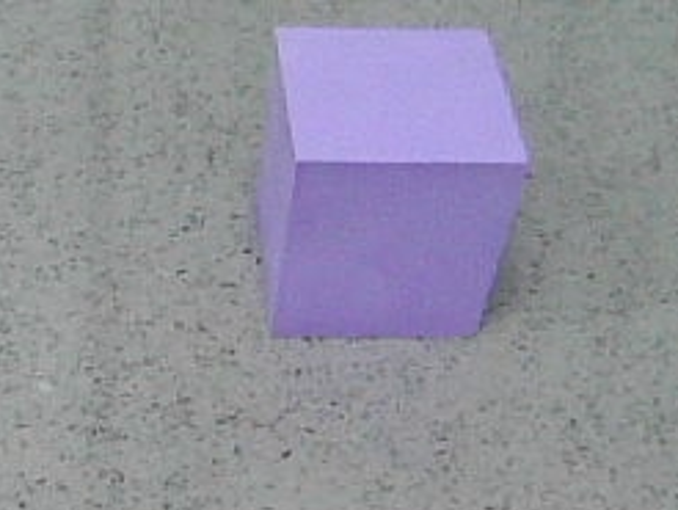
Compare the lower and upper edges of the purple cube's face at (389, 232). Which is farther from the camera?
the lower edge
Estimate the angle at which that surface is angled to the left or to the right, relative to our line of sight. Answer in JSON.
{"direction": "right", "degrees": 10}
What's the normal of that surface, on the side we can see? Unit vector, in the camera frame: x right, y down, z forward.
[0.11, 0.64, -0.76]
